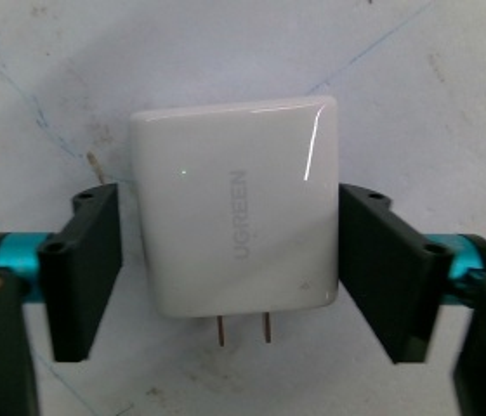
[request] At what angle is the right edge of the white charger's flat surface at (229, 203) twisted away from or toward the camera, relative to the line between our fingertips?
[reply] 1 deg toward.
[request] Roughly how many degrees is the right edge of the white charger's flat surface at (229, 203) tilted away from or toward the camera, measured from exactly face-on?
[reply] 5 deg away.
